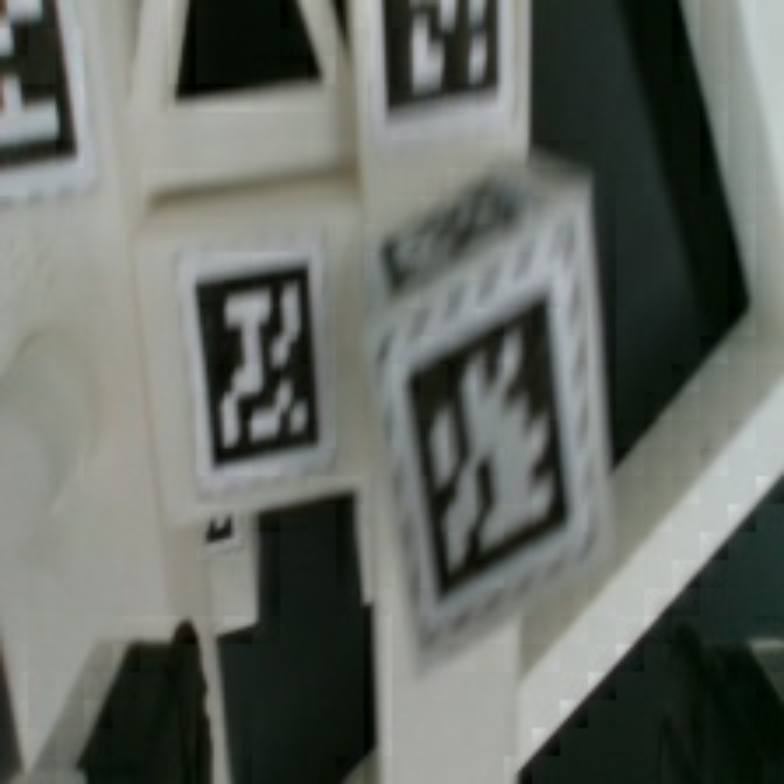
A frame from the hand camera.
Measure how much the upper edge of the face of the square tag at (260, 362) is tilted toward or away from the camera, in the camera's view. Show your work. Normal (right, down, forward): [0.13, 0.31, -0.94]
Result: Toward by 16 degrees
